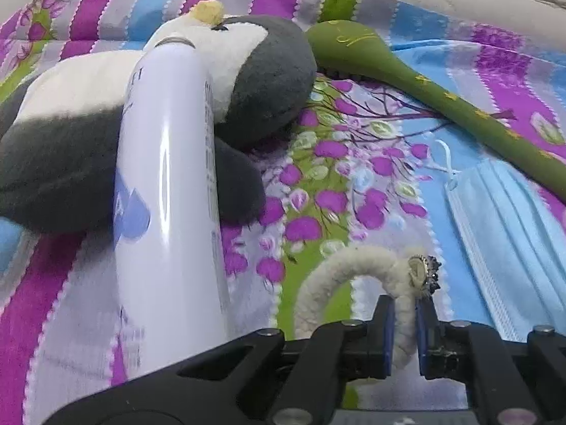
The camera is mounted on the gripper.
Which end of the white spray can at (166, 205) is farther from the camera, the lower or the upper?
The upper end.

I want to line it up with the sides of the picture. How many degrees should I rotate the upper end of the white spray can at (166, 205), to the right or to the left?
Turn it to the right by 1°.

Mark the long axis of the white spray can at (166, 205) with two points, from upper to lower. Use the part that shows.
(178, 36) and (185, 373)

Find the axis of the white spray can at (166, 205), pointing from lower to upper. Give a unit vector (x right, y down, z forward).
[-0.15, -0.91, 0.39]

